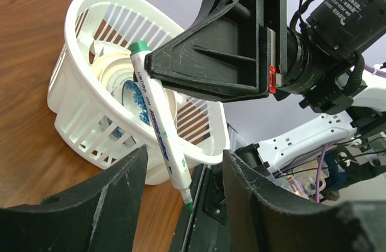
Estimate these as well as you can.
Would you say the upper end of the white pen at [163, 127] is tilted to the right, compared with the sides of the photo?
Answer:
No.
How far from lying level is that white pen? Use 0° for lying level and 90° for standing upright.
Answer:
22 degrees.
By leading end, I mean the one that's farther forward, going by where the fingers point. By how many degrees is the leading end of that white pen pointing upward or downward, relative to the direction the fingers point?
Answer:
Upward by 50 degrees.
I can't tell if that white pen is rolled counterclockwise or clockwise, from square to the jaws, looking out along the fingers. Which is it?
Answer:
Counterclockwise.
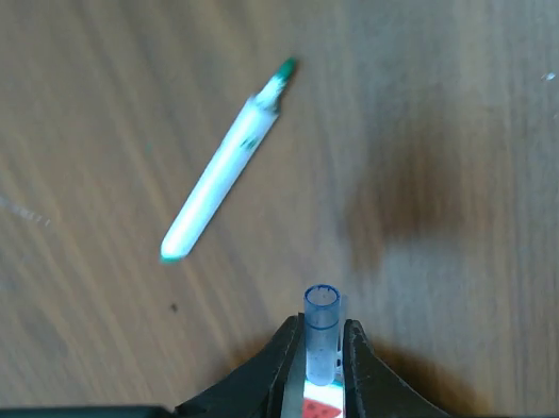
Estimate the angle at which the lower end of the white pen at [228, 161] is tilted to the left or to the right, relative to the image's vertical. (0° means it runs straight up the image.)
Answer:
To the left by 32 degrees.
